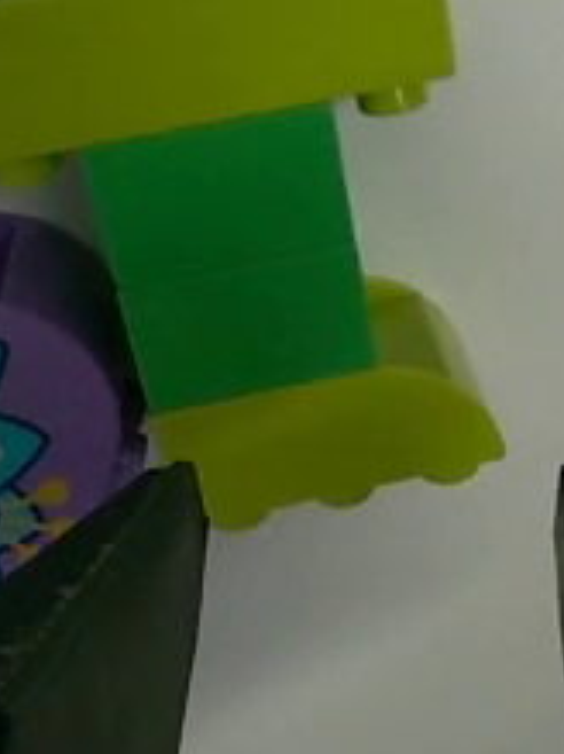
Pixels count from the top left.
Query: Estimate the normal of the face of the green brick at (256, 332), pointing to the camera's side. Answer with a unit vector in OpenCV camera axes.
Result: [0.08, 0.47, -0.88]
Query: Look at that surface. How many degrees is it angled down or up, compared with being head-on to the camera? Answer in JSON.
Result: {"direction": "down", "degrees": 26}
